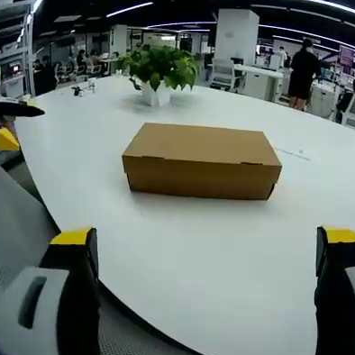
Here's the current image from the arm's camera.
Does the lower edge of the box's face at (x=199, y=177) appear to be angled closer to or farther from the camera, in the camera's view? farther from the camera
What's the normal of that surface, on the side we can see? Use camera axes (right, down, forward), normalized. (-0.13, 0.63, -0.76)
